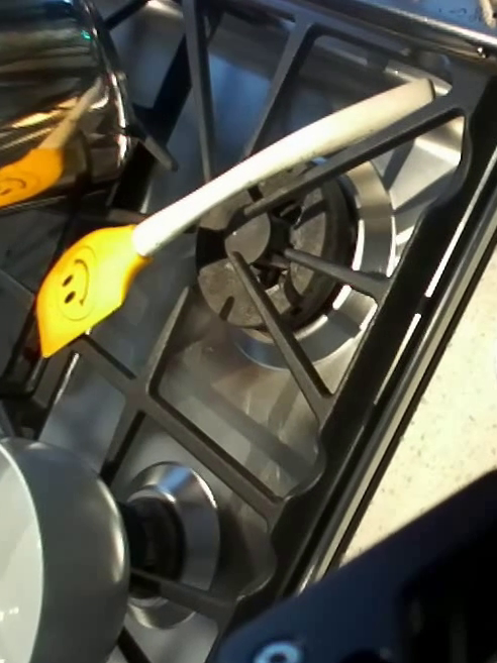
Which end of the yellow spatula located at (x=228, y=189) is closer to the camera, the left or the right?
Right

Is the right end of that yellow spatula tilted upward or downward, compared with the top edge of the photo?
Up

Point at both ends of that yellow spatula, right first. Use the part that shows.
(x=425, y=74) and (x=9, y=318)

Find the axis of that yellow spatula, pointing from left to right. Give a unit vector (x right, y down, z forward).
[0.71, -0.38, -0.59]

